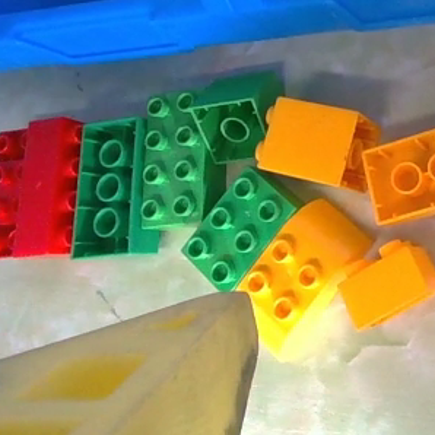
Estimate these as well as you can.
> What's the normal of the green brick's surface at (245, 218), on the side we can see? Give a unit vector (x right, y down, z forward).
(-0.54, -0.05, -0.84)
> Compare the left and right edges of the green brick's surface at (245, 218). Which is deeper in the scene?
Left.
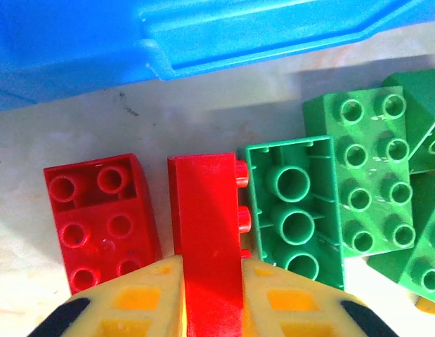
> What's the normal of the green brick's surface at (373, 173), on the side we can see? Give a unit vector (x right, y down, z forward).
(0.11, 0.07, -0.99)
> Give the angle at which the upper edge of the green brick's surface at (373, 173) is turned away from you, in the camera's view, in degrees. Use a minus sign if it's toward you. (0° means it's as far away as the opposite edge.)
-6
